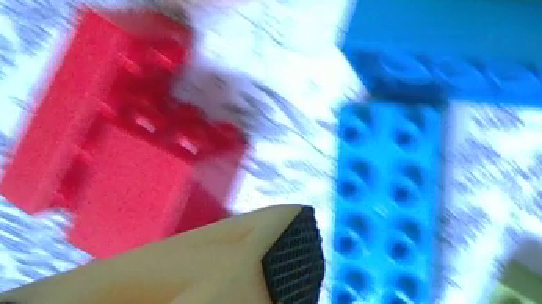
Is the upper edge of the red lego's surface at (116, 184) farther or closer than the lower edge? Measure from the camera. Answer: Closer.
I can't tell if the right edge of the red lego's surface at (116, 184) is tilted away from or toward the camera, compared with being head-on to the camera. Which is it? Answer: Toward.
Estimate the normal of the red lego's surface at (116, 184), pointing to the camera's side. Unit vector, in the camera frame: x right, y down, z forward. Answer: x=-0.49, y=0.16, z=-0.86
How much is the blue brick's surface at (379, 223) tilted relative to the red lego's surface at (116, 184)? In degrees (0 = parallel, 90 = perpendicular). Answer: 3 deg.
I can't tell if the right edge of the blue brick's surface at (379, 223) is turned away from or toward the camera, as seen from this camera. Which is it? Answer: Toward.
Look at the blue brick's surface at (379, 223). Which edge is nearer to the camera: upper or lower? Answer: Upper.
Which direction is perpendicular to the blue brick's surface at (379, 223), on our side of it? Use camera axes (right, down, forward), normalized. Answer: x=-0.45, y=0.15, z=-0.88
